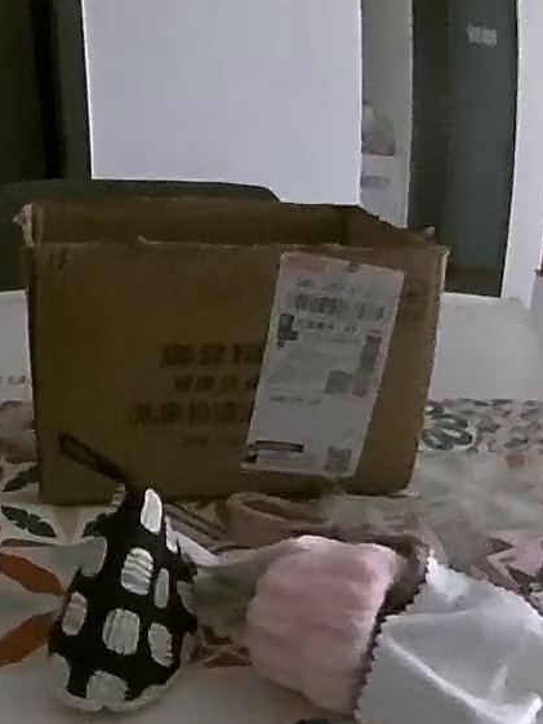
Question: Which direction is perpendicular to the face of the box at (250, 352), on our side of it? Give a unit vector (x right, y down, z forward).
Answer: [0.28, 0.36, -0.89]

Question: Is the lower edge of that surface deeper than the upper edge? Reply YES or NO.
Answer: YES

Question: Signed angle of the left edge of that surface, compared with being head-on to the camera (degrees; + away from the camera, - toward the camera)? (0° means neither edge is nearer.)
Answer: -16

